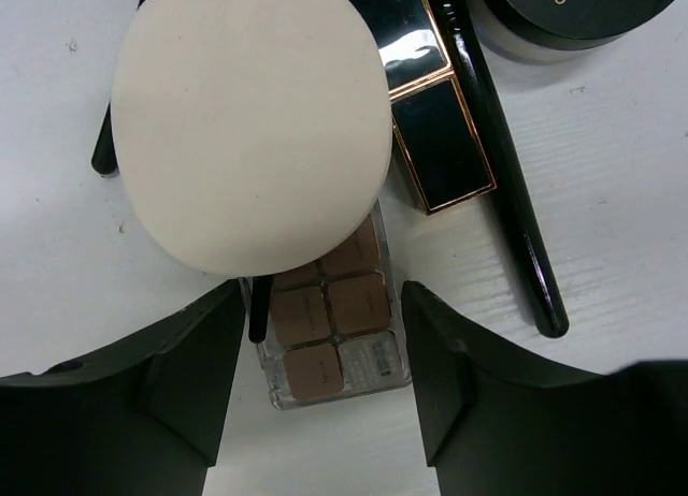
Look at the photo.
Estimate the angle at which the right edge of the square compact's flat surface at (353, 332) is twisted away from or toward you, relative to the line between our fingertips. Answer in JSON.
{"direction": "away", "degrees": 2}

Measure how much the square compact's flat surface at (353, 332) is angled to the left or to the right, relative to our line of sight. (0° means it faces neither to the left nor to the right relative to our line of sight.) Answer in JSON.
{"direction": "right", "degrees": 3}

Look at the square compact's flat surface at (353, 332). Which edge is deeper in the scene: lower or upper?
lower

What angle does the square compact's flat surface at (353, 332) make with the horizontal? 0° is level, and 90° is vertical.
5 degrees

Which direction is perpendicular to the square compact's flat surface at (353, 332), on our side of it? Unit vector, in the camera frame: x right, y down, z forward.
(0.03, 0.11, -0.99)

